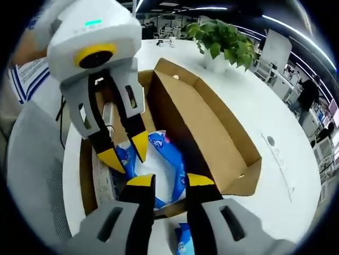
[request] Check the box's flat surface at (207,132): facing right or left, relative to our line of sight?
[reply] Right
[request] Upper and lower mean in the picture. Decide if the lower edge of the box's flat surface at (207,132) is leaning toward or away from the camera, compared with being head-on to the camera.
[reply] Toward the camera
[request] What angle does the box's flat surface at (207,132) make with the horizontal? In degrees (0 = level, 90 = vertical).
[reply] 30°
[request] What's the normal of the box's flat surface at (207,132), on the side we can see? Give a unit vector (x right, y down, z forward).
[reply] (0.53, -0.63, -0.56)
